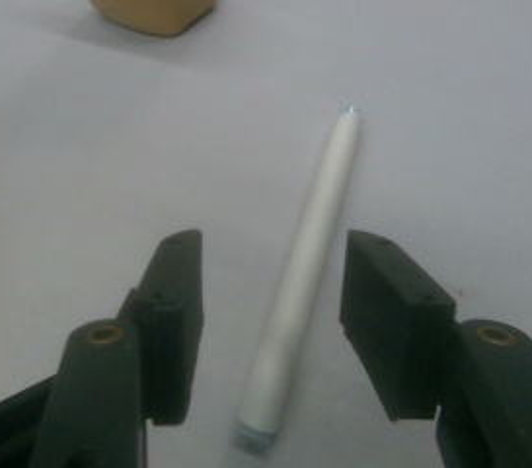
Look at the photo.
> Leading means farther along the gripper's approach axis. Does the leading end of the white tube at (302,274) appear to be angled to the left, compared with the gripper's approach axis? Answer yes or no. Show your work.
Ends: upper (353,108); lower (249,446)
Axis, lower to upper (right, down, forward): [0.30, -0.79, 0.54]
Fingers: [-0.07, -0.31, 0.95]
Result: no
